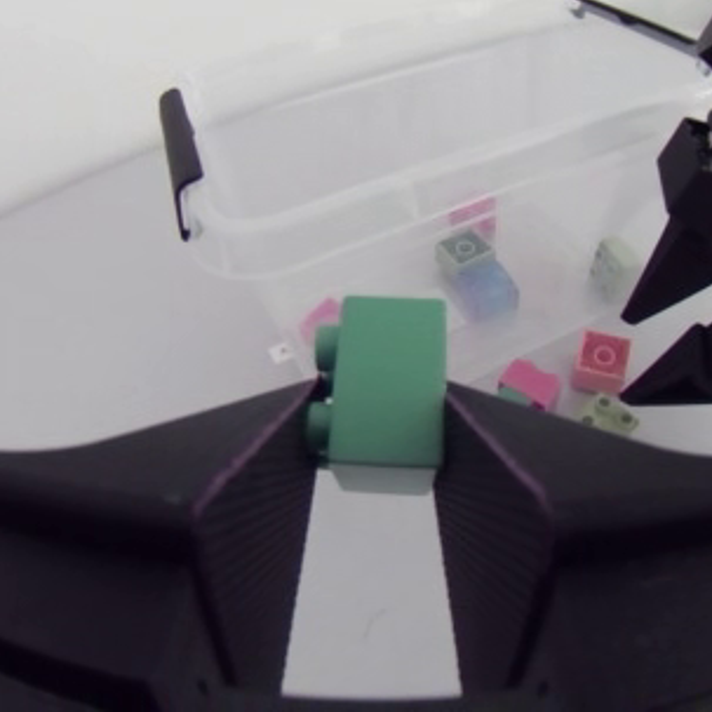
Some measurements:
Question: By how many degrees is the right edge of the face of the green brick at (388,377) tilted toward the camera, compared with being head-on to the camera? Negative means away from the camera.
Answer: -3

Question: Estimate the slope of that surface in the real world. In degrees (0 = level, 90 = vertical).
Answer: 19°

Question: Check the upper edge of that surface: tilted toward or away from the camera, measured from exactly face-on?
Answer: Away from the camera

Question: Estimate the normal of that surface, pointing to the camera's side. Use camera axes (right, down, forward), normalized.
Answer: x=0.00, y=-0.34, z=-0.94

